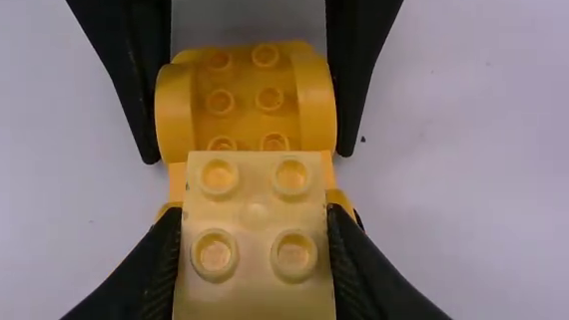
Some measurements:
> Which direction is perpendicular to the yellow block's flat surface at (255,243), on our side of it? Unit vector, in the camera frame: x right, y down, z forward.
(0.05, -0.31, -0.95)
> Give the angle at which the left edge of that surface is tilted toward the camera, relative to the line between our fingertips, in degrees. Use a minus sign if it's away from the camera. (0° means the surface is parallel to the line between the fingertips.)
-1
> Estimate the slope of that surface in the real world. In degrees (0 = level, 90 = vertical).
2°
